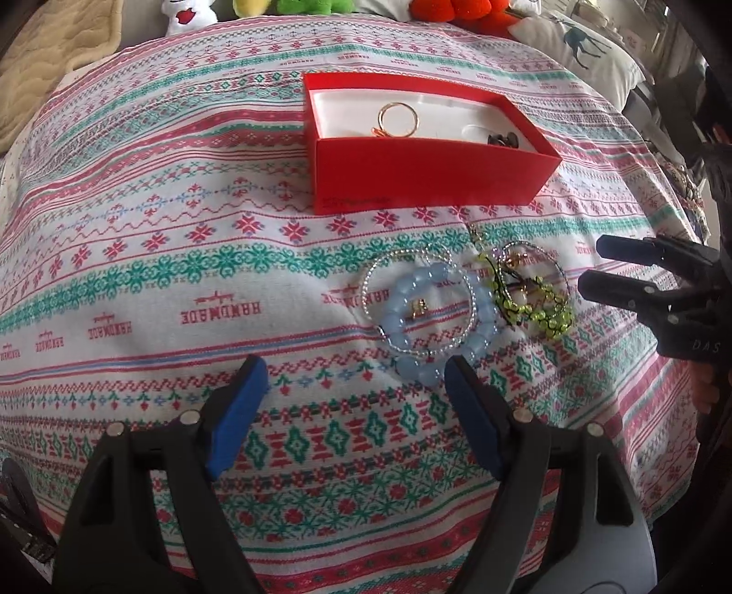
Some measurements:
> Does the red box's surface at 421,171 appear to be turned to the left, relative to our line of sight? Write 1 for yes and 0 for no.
0
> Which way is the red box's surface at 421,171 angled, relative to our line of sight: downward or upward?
down
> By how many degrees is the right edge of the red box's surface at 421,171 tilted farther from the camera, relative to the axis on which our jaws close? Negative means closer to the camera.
12
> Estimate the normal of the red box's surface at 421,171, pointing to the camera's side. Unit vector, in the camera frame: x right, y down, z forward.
(0.22, 0.91, -0.36)
